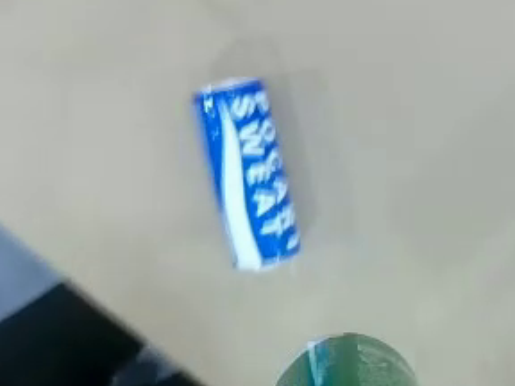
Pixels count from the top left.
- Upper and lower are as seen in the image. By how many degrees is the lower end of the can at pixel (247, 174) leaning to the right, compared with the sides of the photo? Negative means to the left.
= 12
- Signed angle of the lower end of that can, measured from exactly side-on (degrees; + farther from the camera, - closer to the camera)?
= 6
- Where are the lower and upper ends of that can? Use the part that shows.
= (267, 267) and (228, 80)
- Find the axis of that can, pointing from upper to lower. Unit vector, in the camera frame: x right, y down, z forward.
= (0.21, 0.97, 0.13)
